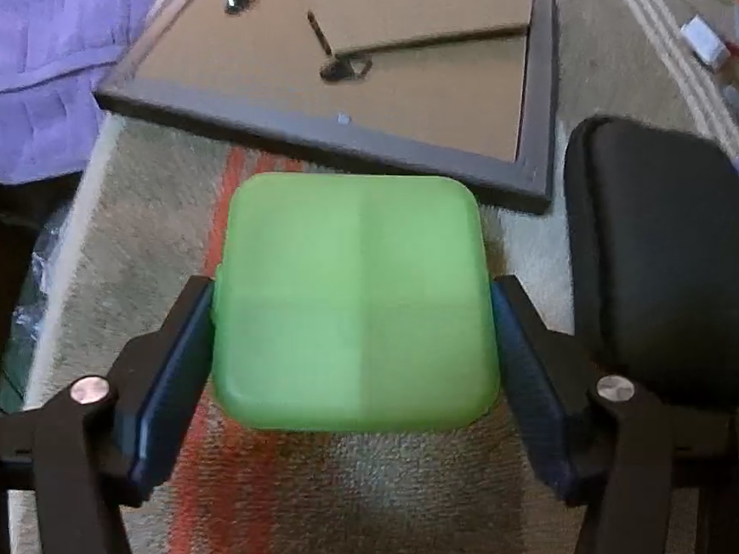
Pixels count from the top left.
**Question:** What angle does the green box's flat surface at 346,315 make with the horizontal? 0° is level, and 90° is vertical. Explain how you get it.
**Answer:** Normal (right, down, forward): x=0.09, y=-0.36, z=-0.93
Up: x=0.03, y=-0.40, z=-0.91
Result: 4°

